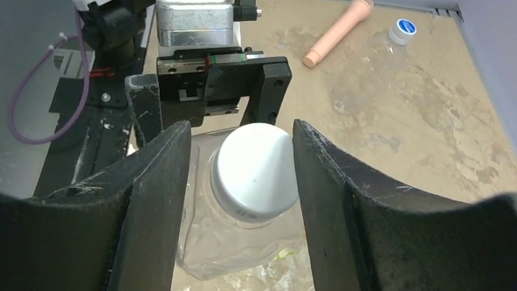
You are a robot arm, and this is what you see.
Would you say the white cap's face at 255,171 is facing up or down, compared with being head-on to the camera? up
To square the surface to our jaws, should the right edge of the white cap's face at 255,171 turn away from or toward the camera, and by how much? turn it 10° toward the camera
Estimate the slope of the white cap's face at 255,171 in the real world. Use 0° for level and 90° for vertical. 6°
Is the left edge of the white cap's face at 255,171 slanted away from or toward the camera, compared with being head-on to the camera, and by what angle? 11° toward the camera
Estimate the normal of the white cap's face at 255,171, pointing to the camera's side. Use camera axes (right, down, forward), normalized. (0.20, -0.30, -0.93)
